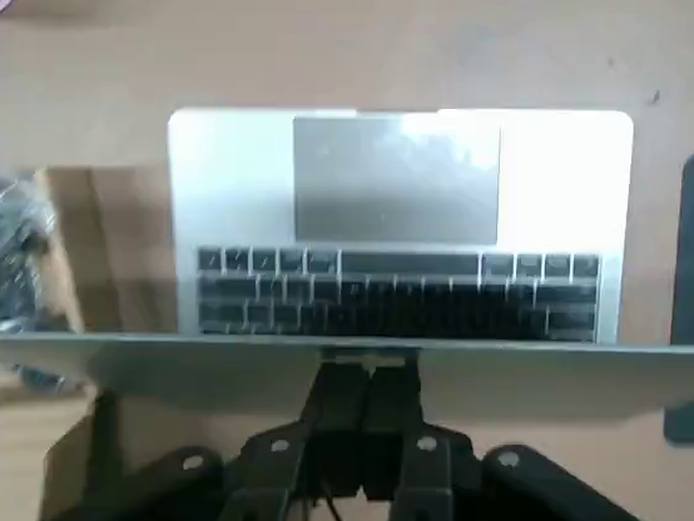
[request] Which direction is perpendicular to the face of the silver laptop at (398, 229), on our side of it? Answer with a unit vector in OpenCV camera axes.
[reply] x=-0.15, y=0.18, z=-0.97
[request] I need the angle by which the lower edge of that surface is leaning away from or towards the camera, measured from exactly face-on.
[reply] 7 deg away from the camera.
